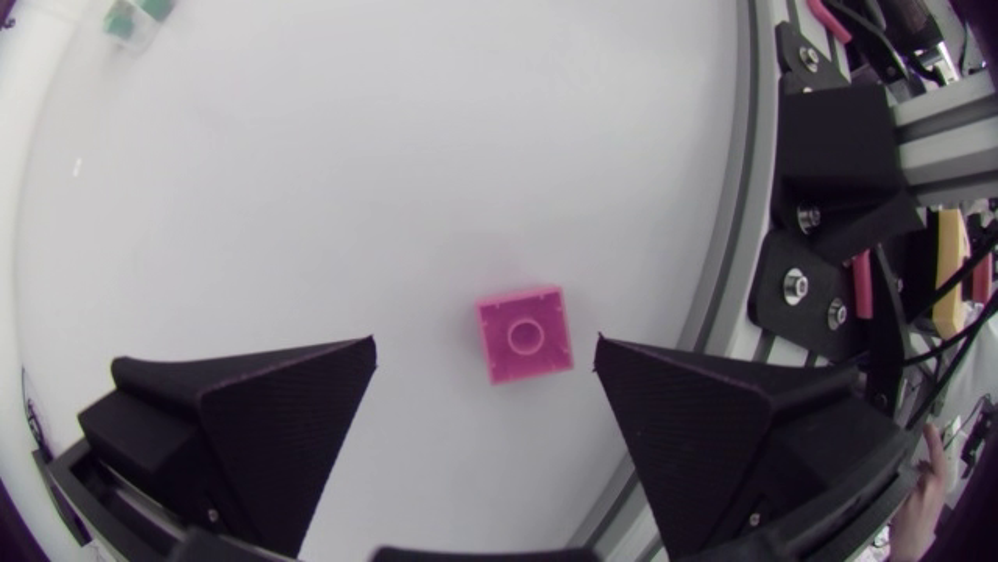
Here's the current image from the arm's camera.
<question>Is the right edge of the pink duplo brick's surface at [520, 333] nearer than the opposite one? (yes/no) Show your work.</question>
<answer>Normal (right, down, forward): x=0.26, y=-0.11, z=-0.96
Result: No.</answer>
